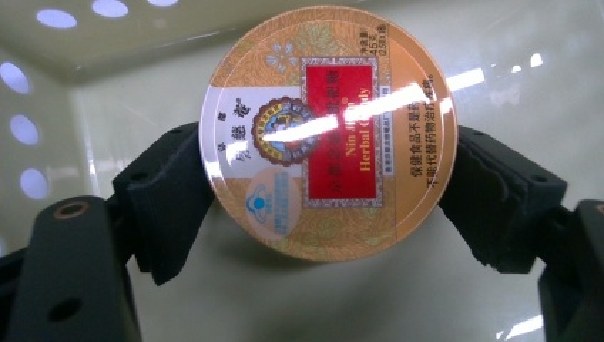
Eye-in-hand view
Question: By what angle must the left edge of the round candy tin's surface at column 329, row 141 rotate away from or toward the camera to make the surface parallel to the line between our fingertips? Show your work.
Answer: Normal (right, down, forward): x=0.00, y=-0.03, z=-1.00
Line between the fingertips: x=1.00, y=0.00, z=0.00
Result: 0 deg

